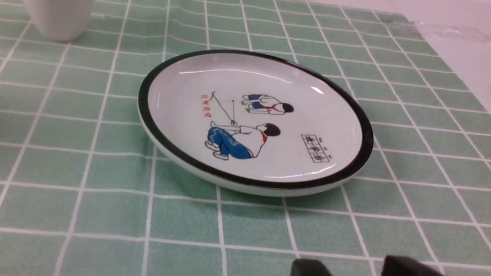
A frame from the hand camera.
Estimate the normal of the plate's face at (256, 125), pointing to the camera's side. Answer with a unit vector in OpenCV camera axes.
(0.21, -0.76, -0.62)
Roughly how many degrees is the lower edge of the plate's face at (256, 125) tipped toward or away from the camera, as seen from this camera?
53° toward the camera
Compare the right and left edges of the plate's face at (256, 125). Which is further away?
The right edge
